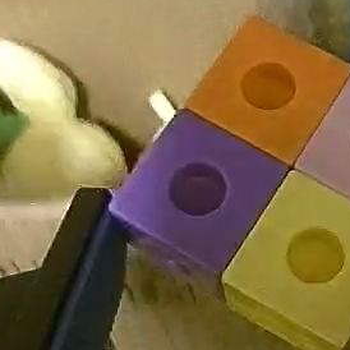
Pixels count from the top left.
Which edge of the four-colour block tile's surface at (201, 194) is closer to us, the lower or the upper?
The lower edge.

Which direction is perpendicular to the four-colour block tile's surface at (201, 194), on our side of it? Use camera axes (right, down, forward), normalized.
[-0.11, -0.37, -0.92]

